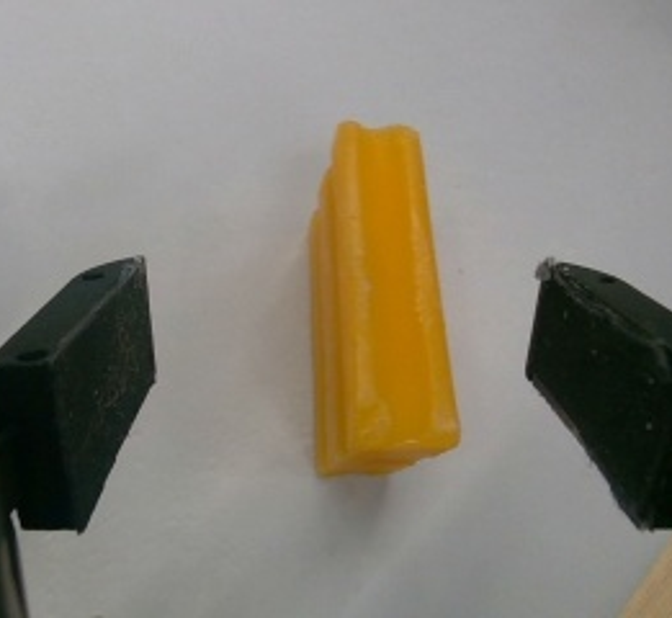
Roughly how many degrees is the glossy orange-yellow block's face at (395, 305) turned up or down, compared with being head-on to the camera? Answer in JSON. {"direction": "up", "degrees": 24}
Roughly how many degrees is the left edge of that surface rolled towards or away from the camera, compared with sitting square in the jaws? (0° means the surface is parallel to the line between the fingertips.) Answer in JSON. {"direction": "towards", "degrees": 6}
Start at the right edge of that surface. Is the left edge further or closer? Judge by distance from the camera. closer
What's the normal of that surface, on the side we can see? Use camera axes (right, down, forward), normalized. x=0.15, y=-0.39, z=-0.91
